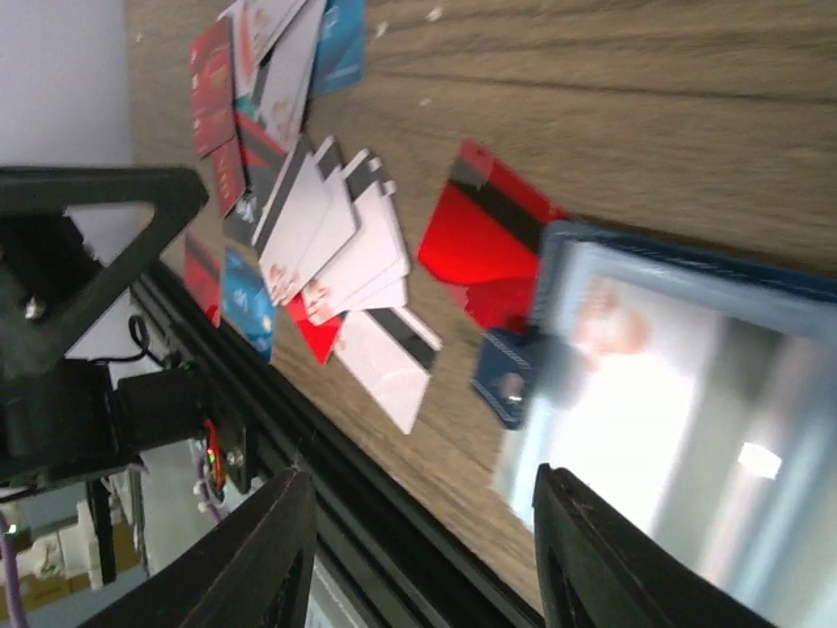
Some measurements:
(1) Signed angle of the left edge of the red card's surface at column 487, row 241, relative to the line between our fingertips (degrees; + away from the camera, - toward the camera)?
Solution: 49
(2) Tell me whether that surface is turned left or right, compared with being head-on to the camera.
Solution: Left.
